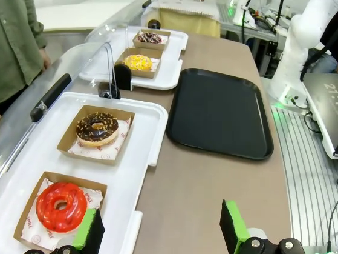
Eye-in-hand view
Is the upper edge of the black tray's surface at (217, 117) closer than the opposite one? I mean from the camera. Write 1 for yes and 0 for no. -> 0
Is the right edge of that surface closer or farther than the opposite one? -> farther
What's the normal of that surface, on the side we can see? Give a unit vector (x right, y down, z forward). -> [0.11, -0.71, -0.69]
